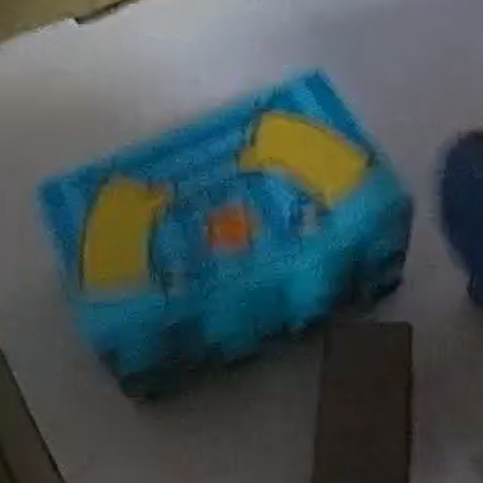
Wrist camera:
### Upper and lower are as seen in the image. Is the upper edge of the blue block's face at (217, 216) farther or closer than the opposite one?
Farther

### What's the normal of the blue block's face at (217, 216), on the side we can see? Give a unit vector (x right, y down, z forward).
[-0.09, -0.39, -0.91]

